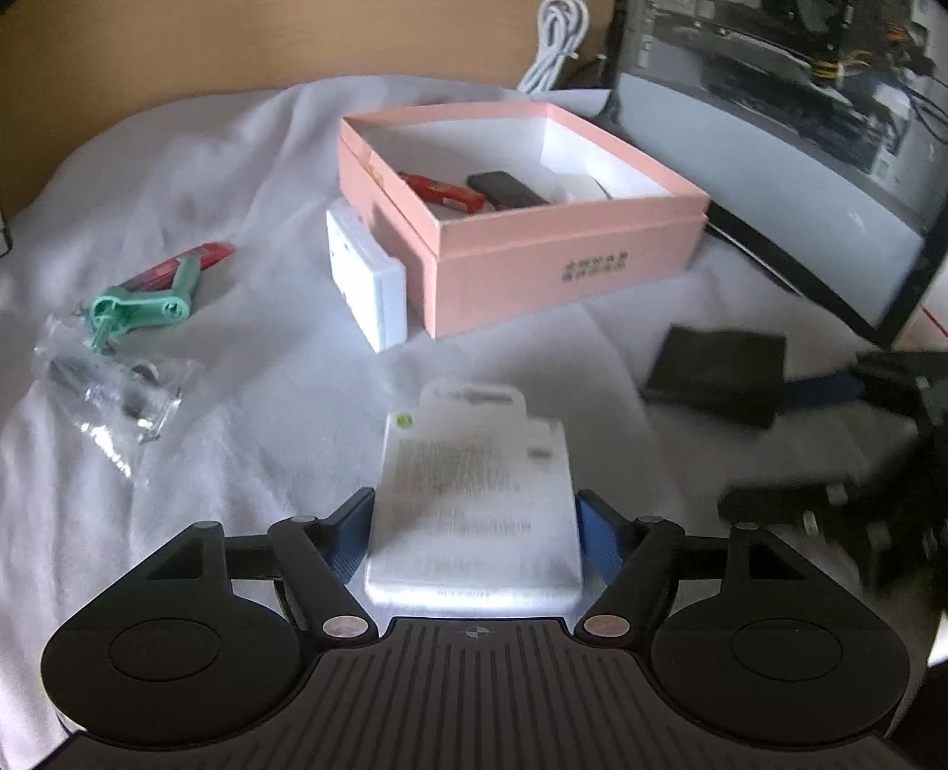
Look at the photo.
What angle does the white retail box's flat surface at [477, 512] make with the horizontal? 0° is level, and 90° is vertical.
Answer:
3 degrees.
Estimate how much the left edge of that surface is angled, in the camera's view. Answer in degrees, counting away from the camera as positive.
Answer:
-3
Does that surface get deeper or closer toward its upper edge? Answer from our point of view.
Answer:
Deeper.
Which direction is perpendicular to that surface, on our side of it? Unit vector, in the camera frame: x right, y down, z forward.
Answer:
[0.05, -0.68, -0.73]
